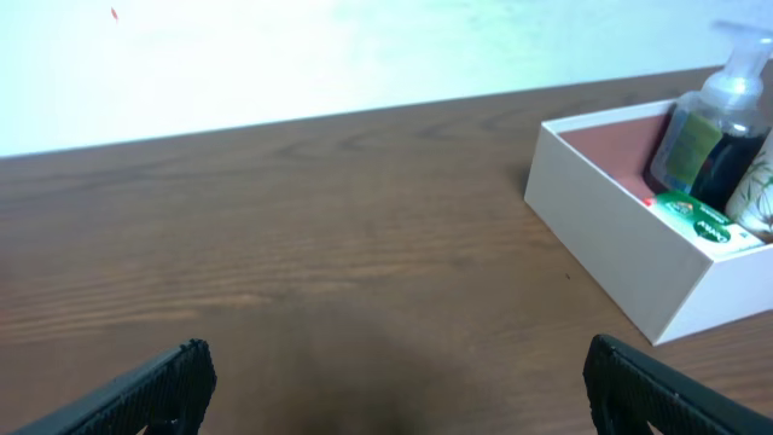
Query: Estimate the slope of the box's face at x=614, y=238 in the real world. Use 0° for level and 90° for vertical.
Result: 89°
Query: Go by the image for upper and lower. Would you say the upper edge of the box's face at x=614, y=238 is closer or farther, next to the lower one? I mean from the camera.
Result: closer
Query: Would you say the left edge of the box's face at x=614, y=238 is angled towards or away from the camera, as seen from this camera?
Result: away
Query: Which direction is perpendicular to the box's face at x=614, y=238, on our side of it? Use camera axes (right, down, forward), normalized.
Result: (-0.96, 0.22, -0.17)
